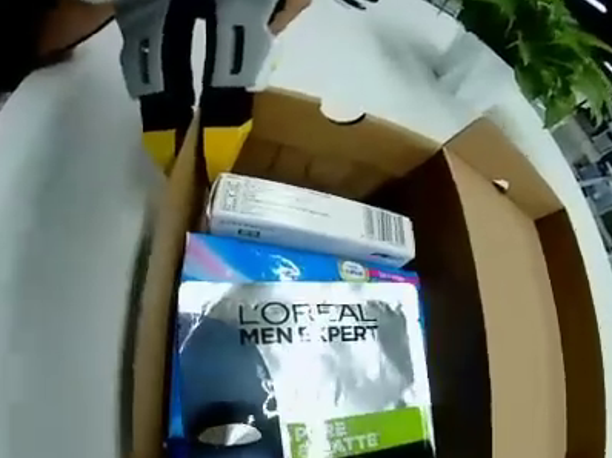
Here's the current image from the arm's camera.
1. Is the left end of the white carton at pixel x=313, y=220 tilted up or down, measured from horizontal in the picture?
up
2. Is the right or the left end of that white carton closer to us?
left
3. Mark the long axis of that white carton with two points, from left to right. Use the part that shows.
x=208, y=200 and x=415, y=249
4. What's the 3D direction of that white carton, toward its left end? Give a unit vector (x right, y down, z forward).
[-0.94, -0.21, -0.27]
